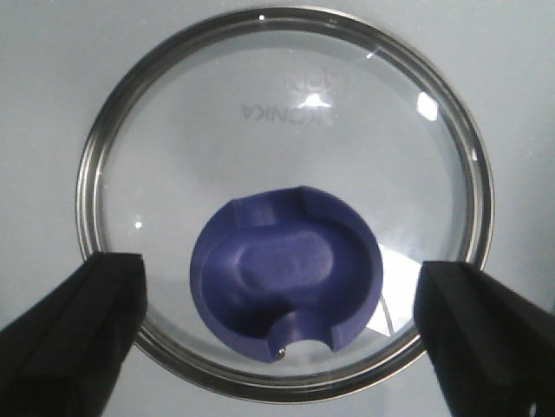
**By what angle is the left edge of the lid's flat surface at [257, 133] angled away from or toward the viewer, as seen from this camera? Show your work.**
Normal (right, down, forward): (-0.02, 0.27, -0.96)
Result: away by 4 degrees

